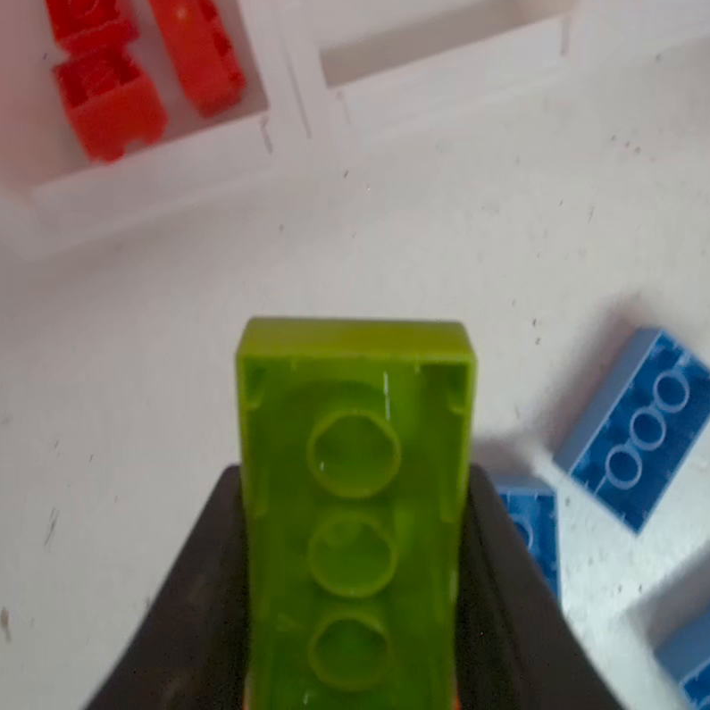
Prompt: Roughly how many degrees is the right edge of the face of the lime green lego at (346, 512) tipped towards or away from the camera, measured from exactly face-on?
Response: 0°

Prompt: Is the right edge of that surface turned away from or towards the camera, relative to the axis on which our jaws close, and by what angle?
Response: 1° towards the camera

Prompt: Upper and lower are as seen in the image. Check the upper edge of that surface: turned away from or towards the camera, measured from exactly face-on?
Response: towards the camera

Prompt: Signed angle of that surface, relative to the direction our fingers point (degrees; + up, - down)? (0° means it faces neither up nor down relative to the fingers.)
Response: 19

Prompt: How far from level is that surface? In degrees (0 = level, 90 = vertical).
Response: 20°

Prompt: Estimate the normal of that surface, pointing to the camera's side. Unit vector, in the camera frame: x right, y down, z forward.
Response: (0.01, 0.40, -0.91)

